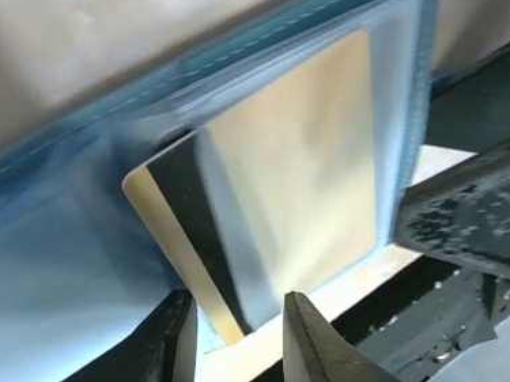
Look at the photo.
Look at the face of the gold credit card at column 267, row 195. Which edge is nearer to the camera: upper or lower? Upper.
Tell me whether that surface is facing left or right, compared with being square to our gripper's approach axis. Right.
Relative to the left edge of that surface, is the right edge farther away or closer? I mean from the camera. Farther away.
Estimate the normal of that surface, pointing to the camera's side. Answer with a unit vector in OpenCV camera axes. [0.57, 0.56, -0.59]
